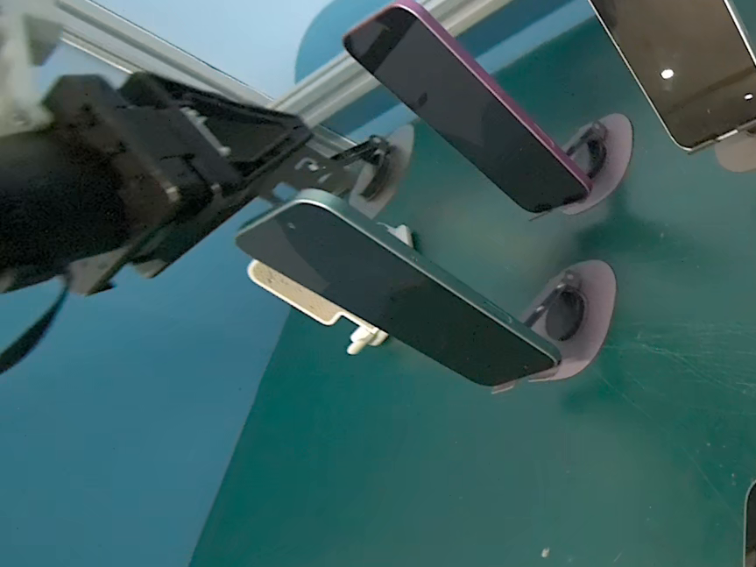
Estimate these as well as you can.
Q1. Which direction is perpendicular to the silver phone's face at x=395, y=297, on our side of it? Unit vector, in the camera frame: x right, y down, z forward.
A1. x=-0.37, y=0.79, z=-0.49

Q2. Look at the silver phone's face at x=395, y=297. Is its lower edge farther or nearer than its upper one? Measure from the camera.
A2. Farther.

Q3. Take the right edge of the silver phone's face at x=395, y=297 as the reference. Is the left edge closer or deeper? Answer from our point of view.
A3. Deeper.

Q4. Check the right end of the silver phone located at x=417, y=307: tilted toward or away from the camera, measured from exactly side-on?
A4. Away.

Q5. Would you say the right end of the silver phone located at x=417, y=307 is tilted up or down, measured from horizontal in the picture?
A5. Down.

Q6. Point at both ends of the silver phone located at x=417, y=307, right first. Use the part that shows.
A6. x=542, y=386 and x=262, y=207

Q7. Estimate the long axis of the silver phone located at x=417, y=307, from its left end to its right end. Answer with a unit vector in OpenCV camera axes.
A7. x=0.75, y=0.56, z=0.34

